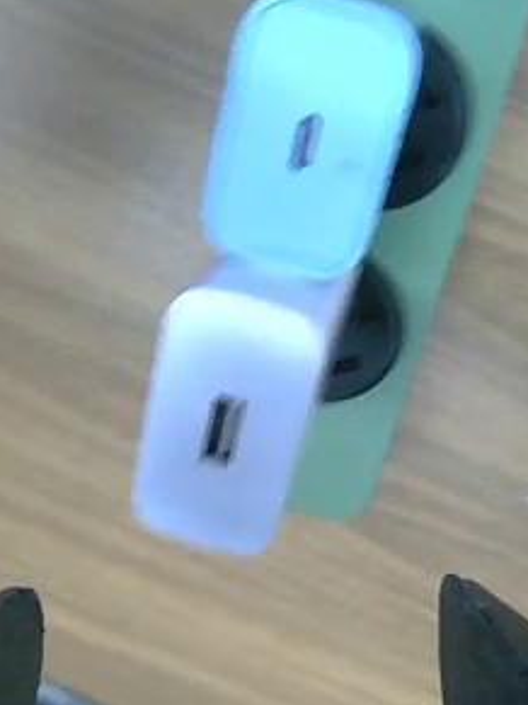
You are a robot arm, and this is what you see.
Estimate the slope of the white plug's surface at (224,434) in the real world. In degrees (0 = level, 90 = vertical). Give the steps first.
Normal (right, down, forward): [-0.17, 0.32, -0.93]
Up: [-0.19, 0.34, -0.92]
Result: 2 degrees
